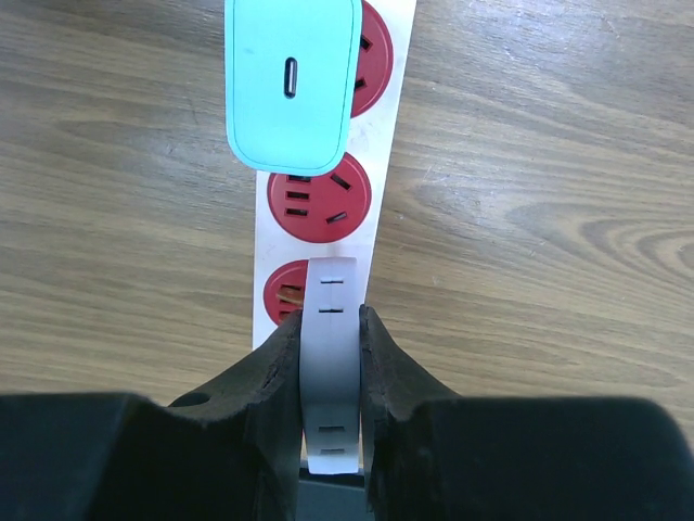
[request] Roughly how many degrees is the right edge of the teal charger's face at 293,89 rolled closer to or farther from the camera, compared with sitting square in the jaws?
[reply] 1 deg closer.
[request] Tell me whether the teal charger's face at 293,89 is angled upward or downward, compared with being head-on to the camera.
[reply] Down.
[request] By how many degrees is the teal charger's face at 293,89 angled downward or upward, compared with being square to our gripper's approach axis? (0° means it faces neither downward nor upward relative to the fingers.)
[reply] 20 deg up.
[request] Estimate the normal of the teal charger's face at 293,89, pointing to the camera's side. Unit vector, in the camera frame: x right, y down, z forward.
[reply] (-0.03, 0.49, -0.87)
